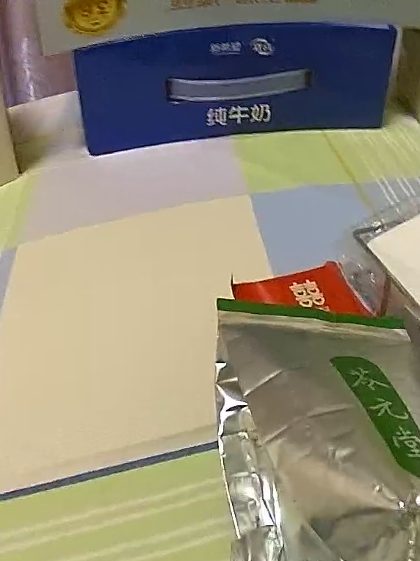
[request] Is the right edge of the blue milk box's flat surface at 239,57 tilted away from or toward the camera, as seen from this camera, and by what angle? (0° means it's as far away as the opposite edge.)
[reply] away from the camera by 8 deg
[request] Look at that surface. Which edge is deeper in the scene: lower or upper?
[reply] the lower edge
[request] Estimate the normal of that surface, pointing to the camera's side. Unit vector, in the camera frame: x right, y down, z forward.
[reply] (0.13, 0.58, -0.80)
